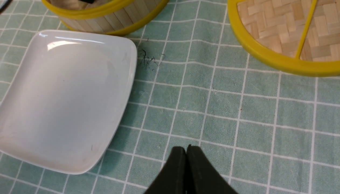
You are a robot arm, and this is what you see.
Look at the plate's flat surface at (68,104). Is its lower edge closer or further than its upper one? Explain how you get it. Normal (right, down, forward): [-0.30, -0.35, -0.89]
Result: Closer
